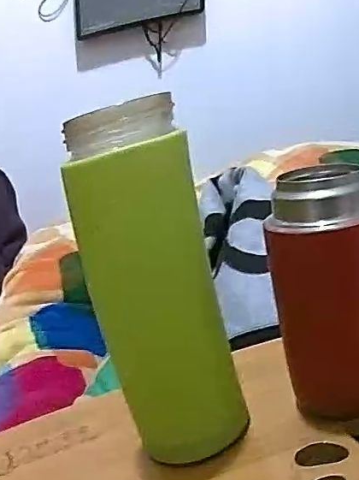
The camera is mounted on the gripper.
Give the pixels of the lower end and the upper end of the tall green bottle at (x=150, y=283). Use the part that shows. (x=210, y=456) and (x=112, y=106)
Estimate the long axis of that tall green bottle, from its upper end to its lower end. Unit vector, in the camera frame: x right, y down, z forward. [0.25, 0.93, 0.25]
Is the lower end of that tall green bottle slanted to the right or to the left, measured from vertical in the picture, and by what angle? 16 deg right.
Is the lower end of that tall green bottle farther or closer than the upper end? Farther.
